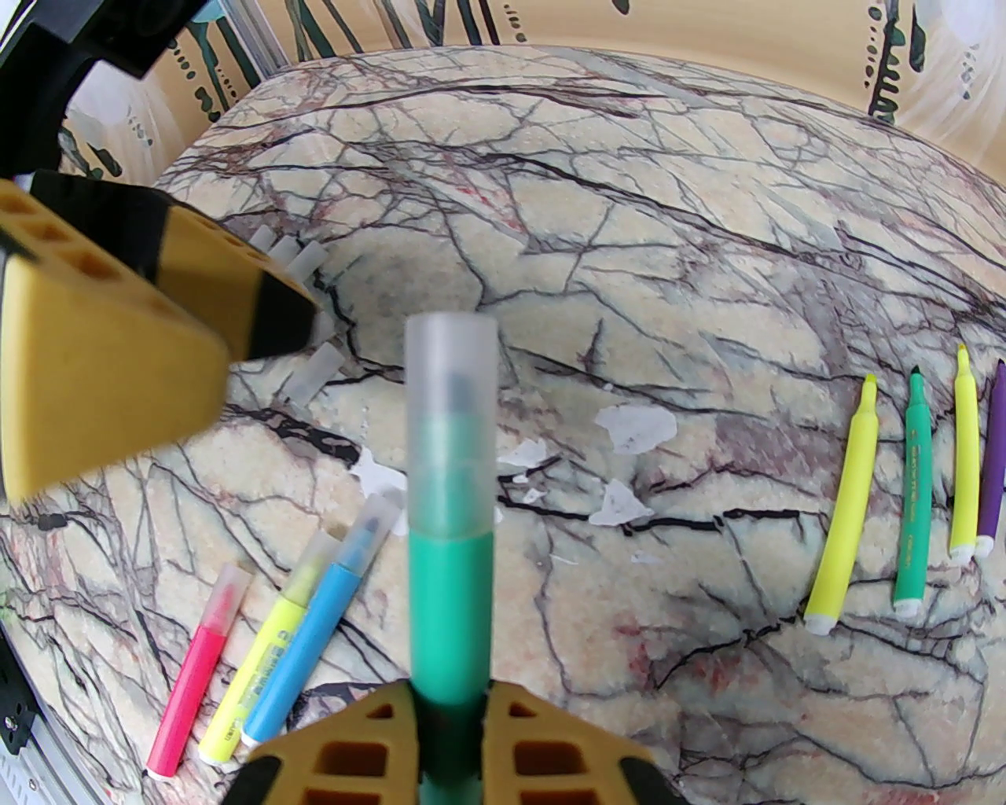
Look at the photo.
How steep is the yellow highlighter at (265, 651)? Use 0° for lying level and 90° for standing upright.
1 deg.
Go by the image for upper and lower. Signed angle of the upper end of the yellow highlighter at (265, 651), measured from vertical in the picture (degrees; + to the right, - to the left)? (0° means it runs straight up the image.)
28
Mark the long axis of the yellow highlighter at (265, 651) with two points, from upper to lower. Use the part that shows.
(329, 534) and (207, 763)
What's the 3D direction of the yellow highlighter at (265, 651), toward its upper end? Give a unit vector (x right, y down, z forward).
(0.42, -0.83, 0.38)
